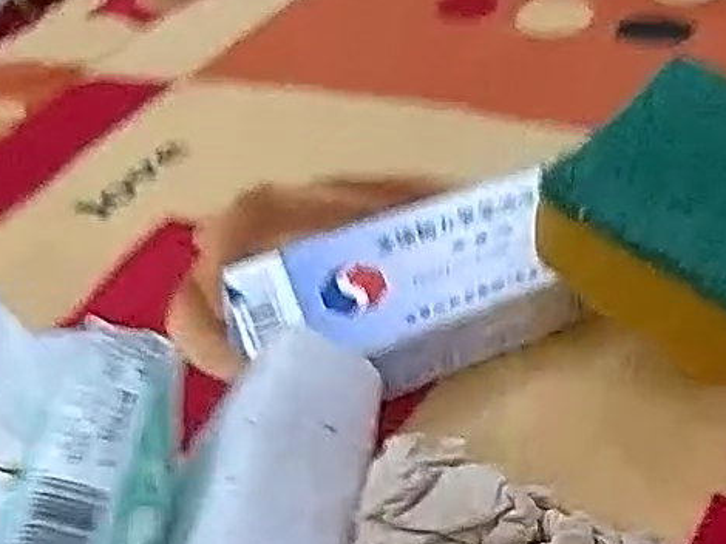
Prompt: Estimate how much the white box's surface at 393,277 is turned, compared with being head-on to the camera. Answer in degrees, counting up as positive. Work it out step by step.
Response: Normal (right, down, forward): [-0.14, -0.68, -0.72]
Result: 43

